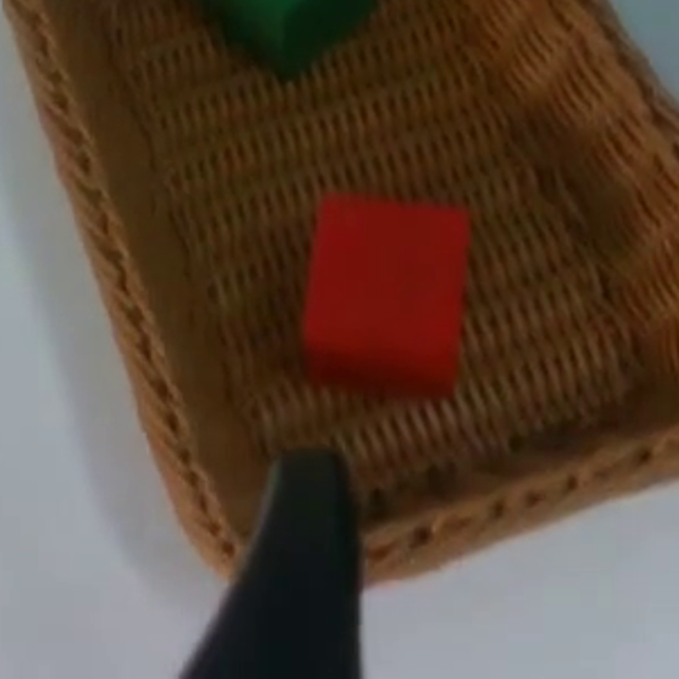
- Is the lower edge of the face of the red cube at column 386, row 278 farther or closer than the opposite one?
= Closer
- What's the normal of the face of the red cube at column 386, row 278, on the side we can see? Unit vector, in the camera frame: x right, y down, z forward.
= (0.00, -0.36, -0.93)
